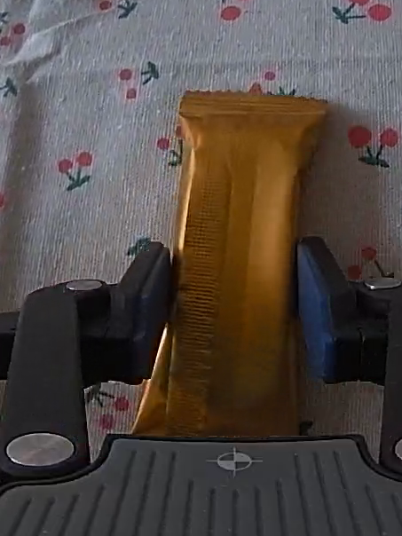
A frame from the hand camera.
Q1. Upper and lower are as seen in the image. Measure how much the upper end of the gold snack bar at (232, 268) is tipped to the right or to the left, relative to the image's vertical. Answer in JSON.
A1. {"direction": "right", "degrees": 4}

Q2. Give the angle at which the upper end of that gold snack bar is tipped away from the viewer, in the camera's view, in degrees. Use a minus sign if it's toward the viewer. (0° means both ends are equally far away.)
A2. 15

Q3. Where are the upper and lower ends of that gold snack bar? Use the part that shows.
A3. (245, 91) and (219, 444)

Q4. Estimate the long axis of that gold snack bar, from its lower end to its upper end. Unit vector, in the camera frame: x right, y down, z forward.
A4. x=0.09, y=-0.97, z=0.24

